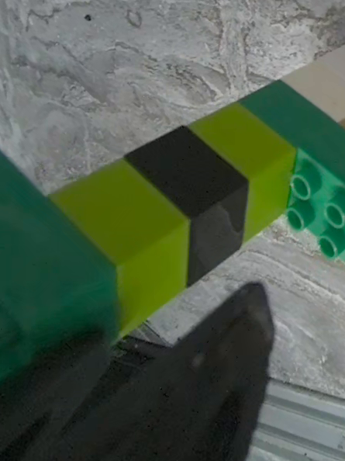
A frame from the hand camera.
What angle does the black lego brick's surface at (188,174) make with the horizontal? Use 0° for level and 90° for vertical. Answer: 88 degrees
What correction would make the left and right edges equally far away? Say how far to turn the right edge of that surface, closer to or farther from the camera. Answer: turn it farther from the camera by 2 degrees
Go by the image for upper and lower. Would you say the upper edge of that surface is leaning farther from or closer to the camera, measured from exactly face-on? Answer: farther from the camera
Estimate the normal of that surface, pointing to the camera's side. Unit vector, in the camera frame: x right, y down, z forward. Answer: [-0.05, -0.62, -0.78]
